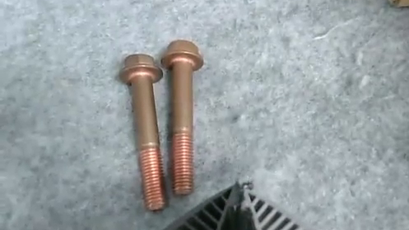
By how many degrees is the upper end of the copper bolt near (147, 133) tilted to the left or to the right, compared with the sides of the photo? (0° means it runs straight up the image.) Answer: Left by 6°
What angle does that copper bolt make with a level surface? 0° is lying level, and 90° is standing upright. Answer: 5°
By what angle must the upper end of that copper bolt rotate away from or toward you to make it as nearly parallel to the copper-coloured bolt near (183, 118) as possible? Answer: Turn it toward me by 3°
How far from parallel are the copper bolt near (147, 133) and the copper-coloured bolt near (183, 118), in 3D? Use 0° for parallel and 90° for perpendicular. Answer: 8°
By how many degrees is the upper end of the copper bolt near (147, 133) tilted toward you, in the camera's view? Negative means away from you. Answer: -21
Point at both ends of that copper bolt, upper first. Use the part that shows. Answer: (138, 54) and (155, 210)
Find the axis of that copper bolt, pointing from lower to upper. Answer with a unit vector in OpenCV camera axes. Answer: [-0.14, -0.92, 0.37]
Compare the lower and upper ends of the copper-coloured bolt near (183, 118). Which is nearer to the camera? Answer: Lower
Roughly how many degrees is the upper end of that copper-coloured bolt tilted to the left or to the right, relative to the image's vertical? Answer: 0°
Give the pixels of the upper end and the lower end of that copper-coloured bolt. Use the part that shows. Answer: (182, 40) and (183, 194)
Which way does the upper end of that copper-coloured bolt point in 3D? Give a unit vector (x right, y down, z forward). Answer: [-0.01, -0.94, 0.34]
